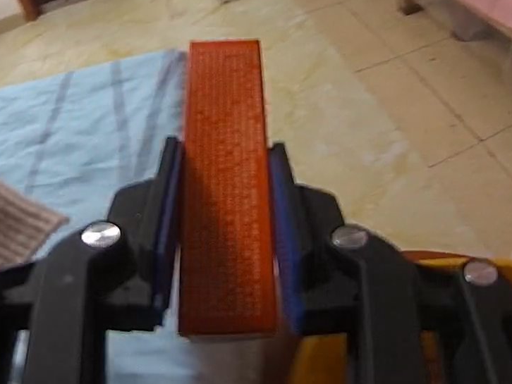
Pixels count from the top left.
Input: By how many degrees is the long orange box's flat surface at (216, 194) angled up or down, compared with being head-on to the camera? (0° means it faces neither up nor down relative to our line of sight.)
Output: 21 degrees up
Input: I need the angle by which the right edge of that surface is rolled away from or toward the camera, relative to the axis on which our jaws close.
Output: 1 degree toward
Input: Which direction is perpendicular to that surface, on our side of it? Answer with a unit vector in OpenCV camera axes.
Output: x=0.05, y=-0.36, z=-0.93
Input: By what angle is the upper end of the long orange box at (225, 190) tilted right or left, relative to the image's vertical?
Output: 2 degrees left
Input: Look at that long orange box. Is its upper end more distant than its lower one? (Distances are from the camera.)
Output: yes
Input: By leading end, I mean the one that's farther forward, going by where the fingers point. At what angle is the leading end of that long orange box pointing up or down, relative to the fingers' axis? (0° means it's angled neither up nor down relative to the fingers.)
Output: 36 degrees up
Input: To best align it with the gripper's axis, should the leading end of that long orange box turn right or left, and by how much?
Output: turn it 2 degrees right
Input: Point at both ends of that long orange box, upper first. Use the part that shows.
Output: (221, 39) and (229, 338)
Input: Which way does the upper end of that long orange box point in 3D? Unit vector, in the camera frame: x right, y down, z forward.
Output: x=-0.06, y=-0.93, z=0.36
